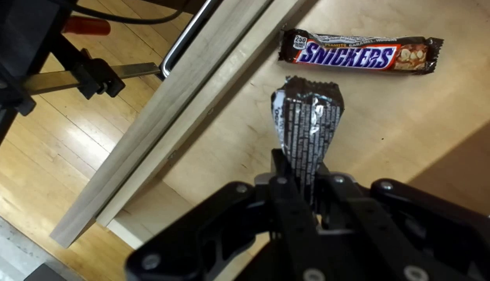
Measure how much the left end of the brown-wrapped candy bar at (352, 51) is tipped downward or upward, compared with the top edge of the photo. 4 deg up
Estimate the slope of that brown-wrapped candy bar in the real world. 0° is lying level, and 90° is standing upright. 4 deg
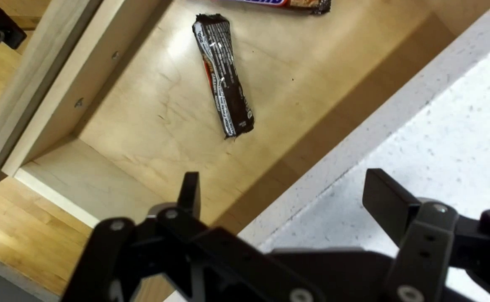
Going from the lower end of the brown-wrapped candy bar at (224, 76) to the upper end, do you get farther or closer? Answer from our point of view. Closer
